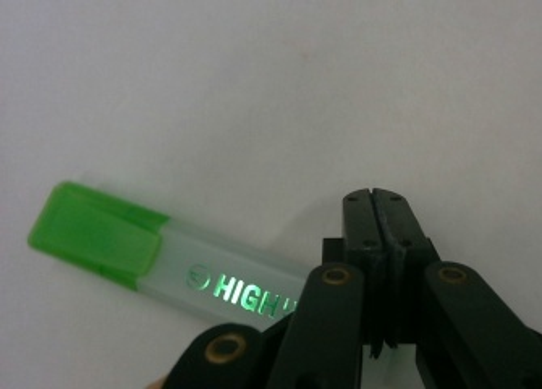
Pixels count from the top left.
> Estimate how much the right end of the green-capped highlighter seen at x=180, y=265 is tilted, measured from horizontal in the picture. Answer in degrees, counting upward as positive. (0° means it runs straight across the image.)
-21
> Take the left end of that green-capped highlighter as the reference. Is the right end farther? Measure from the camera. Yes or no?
no
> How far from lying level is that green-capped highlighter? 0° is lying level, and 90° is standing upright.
4°
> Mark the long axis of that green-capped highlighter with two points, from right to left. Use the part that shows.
x=294, y=309 and x=40, y=210
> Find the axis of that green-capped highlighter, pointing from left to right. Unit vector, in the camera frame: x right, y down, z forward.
(0.91, 0.34, -0.24)
